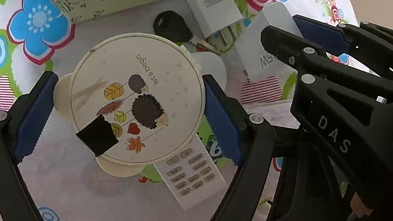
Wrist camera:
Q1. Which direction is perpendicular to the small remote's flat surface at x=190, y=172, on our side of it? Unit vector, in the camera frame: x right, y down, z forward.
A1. [0.28, 0.06, -0.96]

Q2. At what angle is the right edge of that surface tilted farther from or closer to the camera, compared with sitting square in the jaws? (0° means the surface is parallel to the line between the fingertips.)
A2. 3° closer

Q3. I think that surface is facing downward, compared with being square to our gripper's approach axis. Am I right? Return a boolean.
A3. False

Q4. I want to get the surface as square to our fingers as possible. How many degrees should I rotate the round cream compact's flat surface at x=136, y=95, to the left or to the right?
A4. Turn it 5° right

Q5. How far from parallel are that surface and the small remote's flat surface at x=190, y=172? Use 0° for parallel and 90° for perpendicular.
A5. 5°

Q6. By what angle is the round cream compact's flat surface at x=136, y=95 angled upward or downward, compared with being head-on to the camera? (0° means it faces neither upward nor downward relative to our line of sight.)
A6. 4° down

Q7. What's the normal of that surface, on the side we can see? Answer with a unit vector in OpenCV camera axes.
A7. [0.28, 0.14, -0.95]

